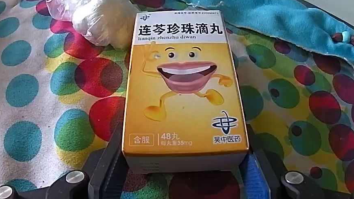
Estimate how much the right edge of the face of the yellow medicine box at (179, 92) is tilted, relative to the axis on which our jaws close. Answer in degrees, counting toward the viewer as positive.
-1
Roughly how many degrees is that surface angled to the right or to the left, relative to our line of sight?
0°
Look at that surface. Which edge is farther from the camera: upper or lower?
upper
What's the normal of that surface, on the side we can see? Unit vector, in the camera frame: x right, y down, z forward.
x=-0.01, y=-0.51, z=-0.86
